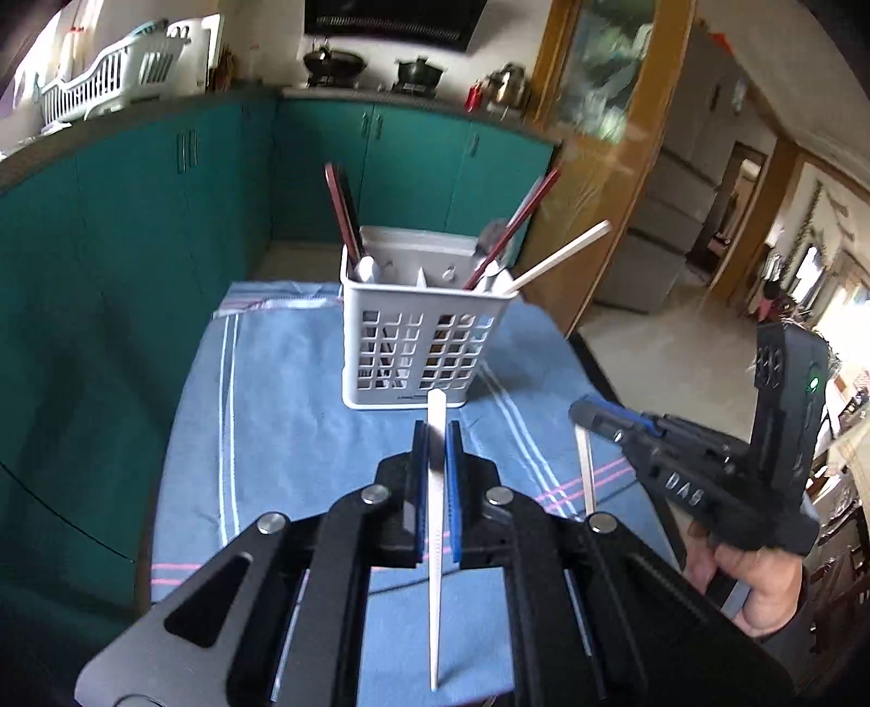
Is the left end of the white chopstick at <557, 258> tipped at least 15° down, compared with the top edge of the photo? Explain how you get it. Ends: left <503, 293>; right <611, 223>
Result: Yep
